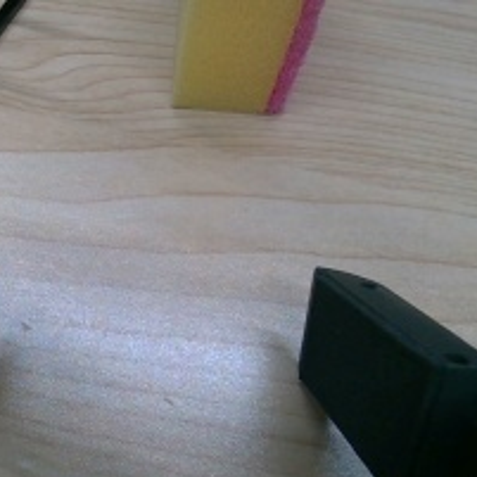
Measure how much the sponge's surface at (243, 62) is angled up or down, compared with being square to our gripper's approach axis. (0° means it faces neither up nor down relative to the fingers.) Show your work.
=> Normal (right, down, forward): [0.02, 0.84, -0.54]
Fingers: [-0.24, -0.22, 0.94]
Result: 45 degrees down
